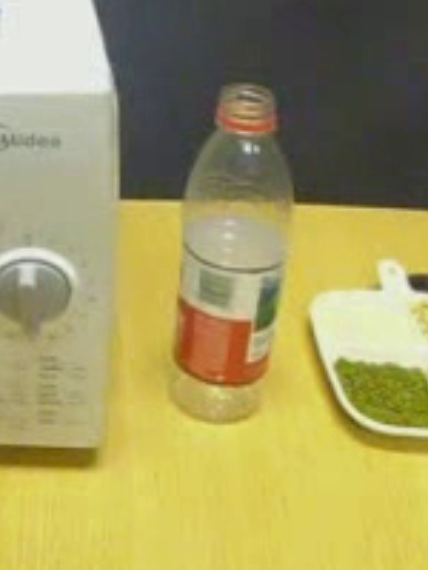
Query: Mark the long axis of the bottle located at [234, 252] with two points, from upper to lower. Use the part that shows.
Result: [242, 83] and [213, 421]
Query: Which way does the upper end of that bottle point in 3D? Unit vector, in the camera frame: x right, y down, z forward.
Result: x=0.09, y=-0.92, z=-0.39
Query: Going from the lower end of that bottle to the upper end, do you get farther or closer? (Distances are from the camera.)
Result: closer
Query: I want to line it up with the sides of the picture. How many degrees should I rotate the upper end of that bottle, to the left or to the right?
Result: turn it left by 5 degrees
